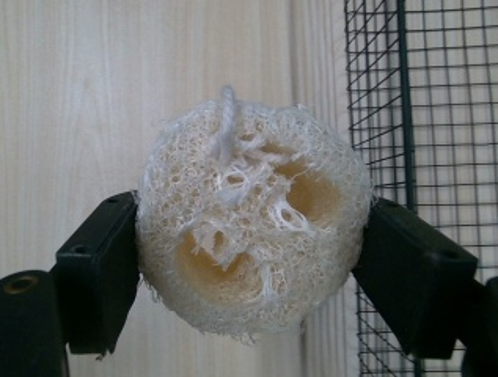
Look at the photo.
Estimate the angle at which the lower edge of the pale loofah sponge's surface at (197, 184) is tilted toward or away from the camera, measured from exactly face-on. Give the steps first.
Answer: Normal (right, down, forward): x=0.13, y=0.24, z=-0.96
Result: 13° away
